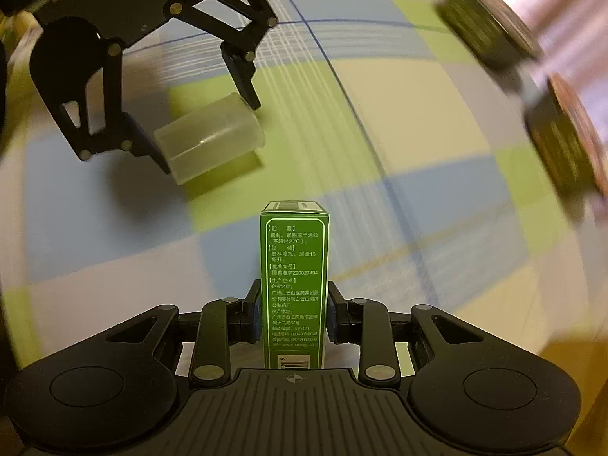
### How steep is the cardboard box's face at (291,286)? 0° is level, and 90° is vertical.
23°

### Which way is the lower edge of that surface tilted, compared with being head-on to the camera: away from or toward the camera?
Away

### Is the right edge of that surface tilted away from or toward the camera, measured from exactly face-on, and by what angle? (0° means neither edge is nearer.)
1° away

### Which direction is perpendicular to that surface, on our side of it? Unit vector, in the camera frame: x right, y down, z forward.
[0.07, 0.13, -0.99]

